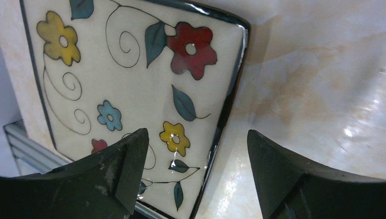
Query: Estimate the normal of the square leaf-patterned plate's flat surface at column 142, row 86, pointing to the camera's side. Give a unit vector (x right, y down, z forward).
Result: x=-0.44, y=0.40, z=-0.81
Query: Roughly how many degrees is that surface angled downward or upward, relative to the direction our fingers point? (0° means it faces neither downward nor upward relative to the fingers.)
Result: 24 degrees up.
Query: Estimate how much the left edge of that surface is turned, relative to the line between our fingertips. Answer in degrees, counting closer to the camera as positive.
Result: -25
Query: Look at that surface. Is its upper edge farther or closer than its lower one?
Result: Closer.
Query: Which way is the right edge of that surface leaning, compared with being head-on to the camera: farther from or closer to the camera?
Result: Closer.
